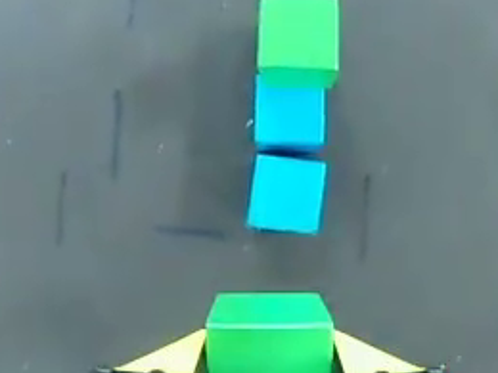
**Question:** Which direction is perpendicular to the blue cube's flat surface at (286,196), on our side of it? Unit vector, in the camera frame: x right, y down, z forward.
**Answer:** (-0.08, -0.03, -1.00)

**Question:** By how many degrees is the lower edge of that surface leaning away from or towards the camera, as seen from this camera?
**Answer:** 0°

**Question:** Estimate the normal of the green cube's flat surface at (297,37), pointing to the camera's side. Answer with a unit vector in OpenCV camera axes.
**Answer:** (-0.09, -0.01, -1.00)

